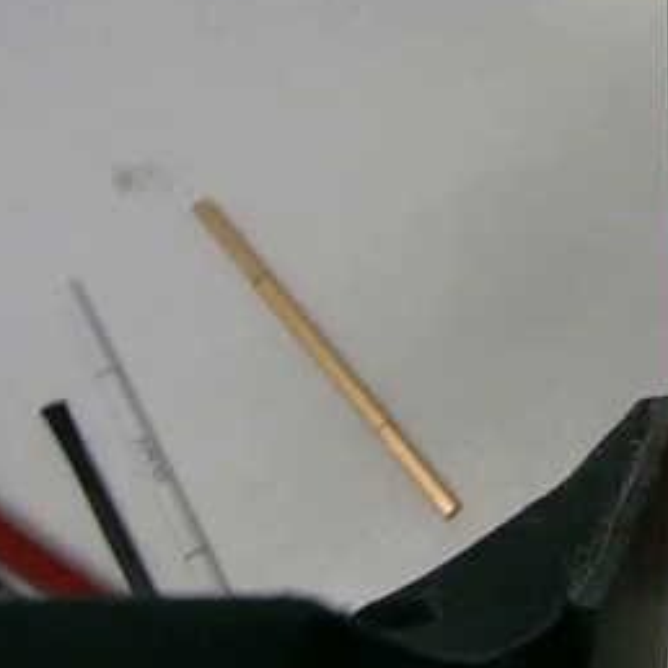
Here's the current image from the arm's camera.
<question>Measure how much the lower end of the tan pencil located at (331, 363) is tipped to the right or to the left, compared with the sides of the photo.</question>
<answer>39 deg right</answer>
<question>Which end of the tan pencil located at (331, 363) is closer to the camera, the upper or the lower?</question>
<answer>lower</answer>
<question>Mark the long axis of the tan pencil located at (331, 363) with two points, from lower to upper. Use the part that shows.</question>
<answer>(455, 513) and (198, 201)</answer>
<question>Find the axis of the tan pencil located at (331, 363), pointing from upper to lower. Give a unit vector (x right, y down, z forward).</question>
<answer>[0.56, 0.73, -0.38]</answer>
